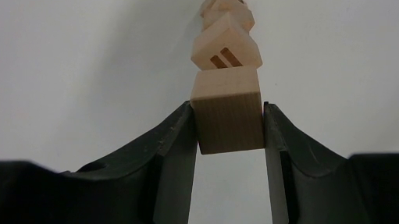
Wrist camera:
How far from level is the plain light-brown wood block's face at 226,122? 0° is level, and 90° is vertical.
6 degrees
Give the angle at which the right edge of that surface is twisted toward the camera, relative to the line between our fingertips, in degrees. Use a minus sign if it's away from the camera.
-1
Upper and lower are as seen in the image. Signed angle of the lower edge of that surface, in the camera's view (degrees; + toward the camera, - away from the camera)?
-33
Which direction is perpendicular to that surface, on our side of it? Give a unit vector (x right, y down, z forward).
x=-0.11, y=0.51, z=-0.85
